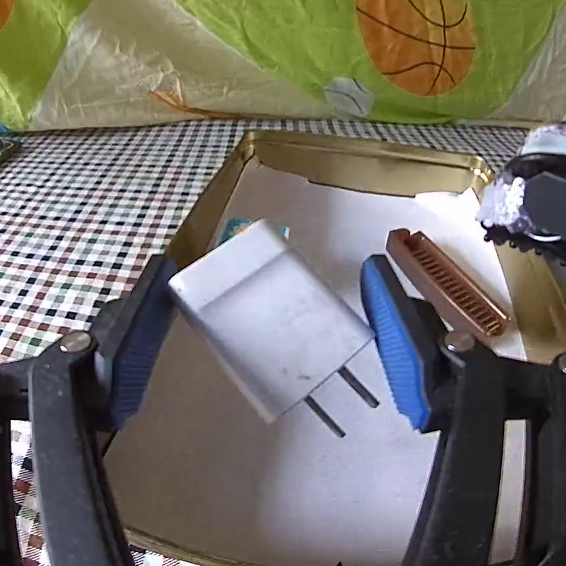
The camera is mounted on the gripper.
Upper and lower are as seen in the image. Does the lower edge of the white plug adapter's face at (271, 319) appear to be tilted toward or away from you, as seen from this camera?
toward
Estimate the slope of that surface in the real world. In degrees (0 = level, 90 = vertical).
29 deg
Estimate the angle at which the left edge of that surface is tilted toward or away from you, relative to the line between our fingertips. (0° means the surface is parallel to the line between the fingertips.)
0 deg
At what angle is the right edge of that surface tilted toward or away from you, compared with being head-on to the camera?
1 deg away
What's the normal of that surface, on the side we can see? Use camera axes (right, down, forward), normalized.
x=0.04, y=-0.30, z=-0.95
